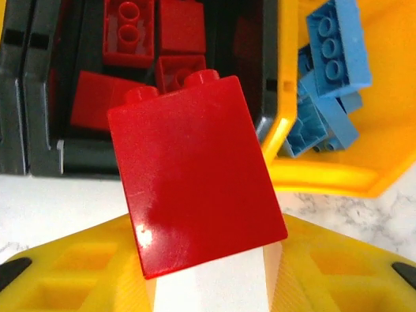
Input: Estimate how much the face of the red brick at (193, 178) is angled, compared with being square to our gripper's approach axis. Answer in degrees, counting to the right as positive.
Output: 1
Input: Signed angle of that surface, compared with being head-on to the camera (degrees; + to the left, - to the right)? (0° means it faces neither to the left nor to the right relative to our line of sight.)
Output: 3
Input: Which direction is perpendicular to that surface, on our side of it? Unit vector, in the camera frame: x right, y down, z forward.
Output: [0.00, -0.06, -1.00]
